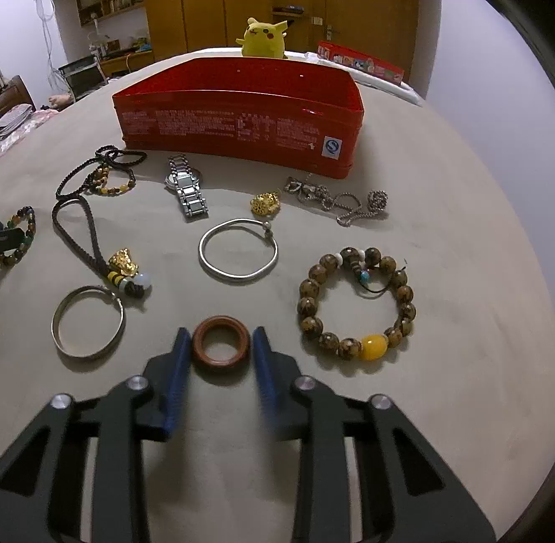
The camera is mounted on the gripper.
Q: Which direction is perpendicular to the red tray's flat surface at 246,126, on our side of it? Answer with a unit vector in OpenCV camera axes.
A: [-0.23, 0.77, -0.59]
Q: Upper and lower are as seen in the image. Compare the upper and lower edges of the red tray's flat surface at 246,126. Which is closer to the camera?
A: upper
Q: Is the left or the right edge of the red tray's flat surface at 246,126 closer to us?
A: right
